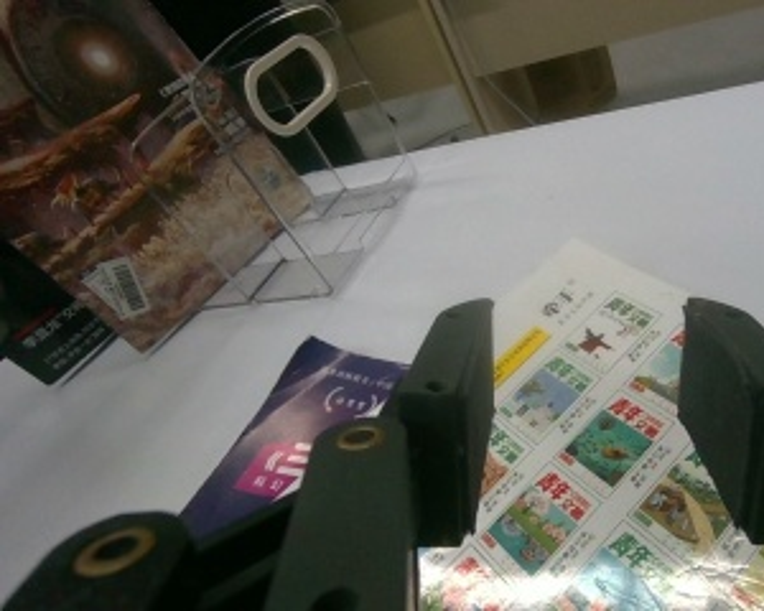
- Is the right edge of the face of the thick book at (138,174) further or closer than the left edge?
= further
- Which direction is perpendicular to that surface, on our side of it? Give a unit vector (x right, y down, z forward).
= (0.56, -0.07, -0.83)
